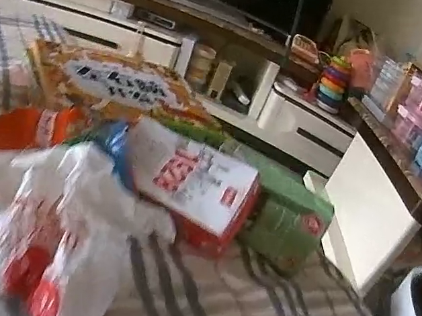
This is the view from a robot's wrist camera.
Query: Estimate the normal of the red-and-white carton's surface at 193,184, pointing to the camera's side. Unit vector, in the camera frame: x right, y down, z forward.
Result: x=0.01, y=-0.59, z=-0.81
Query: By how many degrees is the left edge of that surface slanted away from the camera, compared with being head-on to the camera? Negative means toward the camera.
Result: 2
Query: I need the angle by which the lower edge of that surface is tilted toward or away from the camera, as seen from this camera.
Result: 33 deg toward.
